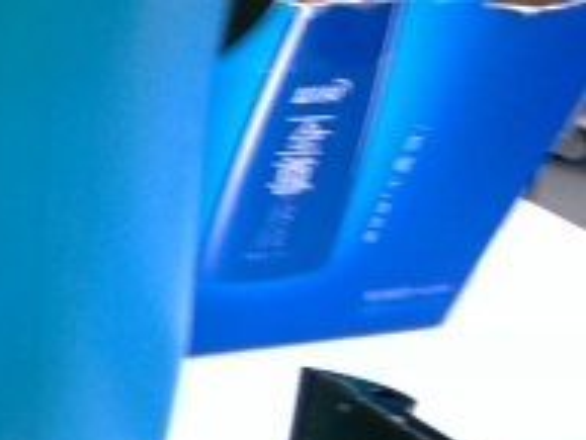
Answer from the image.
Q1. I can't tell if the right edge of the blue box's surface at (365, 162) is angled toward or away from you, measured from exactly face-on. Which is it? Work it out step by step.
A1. Normal (right, down, forward): (0.51, 0.49, -0.71)
Result: away from me

